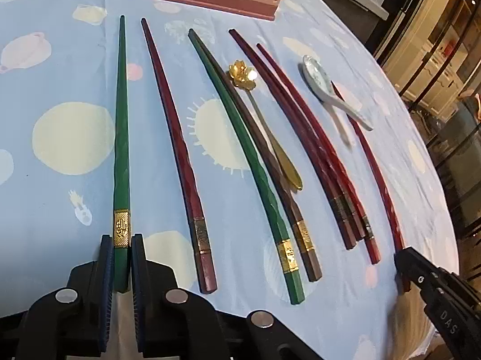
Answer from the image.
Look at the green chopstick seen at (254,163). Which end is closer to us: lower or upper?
Lower.
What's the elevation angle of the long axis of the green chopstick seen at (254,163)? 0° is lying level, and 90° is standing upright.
1°.
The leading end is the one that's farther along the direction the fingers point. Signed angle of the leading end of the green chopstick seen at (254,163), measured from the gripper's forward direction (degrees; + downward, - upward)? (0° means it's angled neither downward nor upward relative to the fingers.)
-45
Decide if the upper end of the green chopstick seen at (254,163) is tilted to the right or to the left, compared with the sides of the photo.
Left.
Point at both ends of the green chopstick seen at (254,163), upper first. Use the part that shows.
(187,30) and (298,303)
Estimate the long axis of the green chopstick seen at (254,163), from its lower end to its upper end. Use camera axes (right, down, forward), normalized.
(-0.33, -0.87, 0.36)
